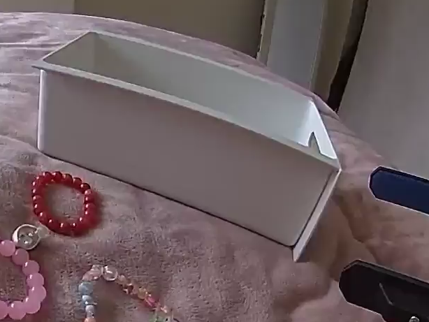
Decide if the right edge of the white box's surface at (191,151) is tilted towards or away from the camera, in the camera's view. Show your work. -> Normal (right, down, forward): (-0.11, 0.51, -0.85)
Result: Towards
